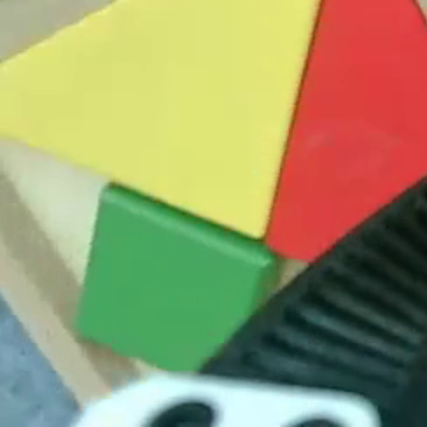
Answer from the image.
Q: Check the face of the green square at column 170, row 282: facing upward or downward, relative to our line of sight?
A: downward
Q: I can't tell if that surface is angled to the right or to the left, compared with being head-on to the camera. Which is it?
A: to the left
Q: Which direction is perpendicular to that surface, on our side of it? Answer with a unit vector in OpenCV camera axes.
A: x=-0.51, y=0.46, z=-0.73
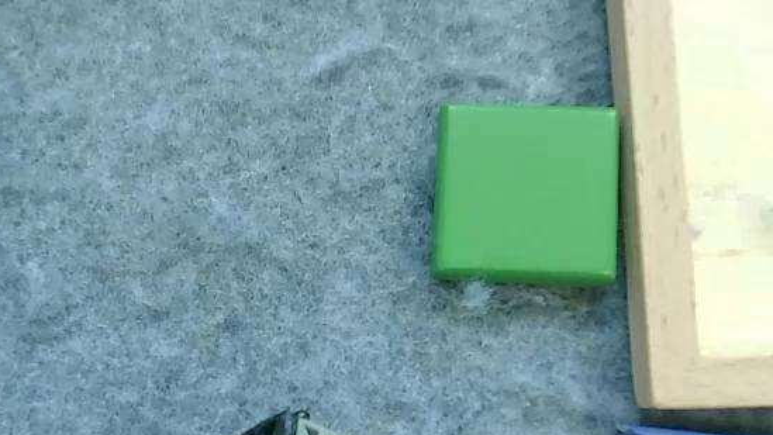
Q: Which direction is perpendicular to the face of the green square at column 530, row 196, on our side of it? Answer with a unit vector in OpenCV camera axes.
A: x=0.04, y=-0.28, z=-0.96
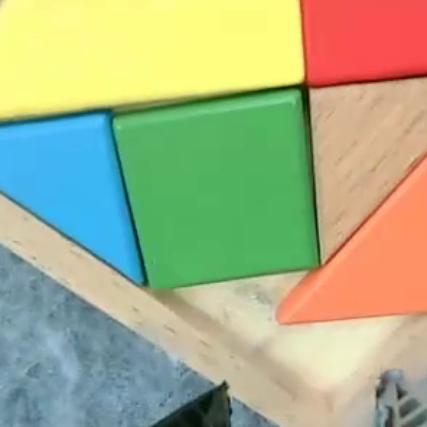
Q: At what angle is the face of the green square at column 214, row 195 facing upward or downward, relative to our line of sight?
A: 16 deg downward
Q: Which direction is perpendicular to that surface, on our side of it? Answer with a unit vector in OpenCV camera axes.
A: x=-0.10, y=0.30, z=-0.95
